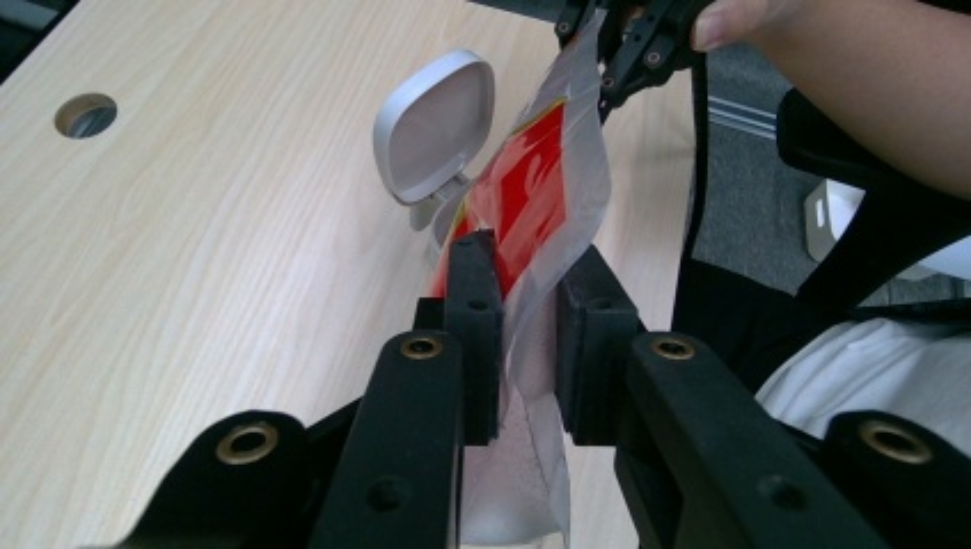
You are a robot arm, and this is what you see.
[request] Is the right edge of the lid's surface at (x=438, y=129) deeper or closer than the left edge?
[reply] deeper
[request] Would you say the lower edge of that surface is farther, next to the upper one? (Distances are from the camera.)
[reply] yes
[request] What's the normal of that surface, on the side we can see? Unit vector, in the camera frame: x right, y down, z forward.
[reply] [0.68, 0.67, -0.30]
